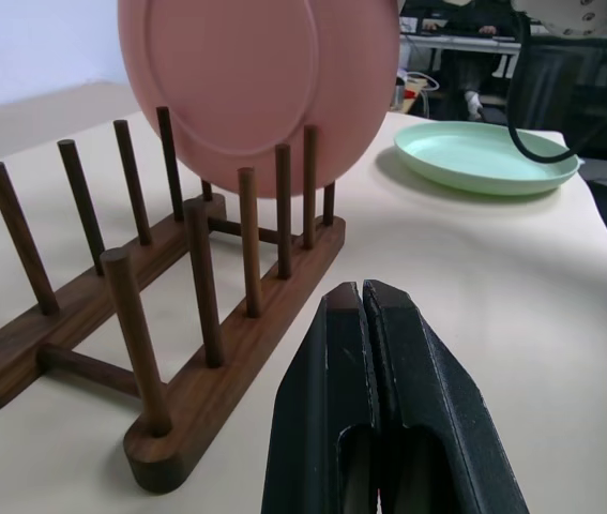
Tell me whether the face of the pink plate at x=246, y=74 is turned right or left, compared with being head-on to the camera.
Left
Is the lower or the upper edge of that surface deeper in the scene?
Lower
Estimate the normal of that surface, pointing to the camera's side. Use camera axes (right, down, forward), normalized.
[-0.39, 0.51, -0.77]
